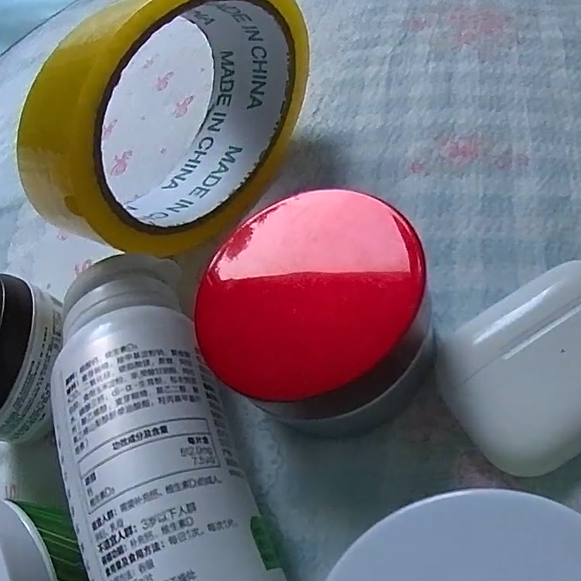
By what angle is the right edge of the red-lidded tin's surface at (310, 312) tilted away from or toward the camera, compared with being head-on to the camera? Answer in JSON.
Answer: {"direction": "toward", "degrees": 20}
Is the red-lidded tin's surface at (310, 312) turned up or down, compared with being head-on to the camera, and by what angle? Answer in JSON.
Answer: {"direction": "up", "degrees": 25}
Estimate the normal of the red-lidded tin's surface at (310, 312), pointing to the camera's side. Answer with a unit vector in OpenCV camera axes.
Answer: (-0.34, -0.44, -0.83)
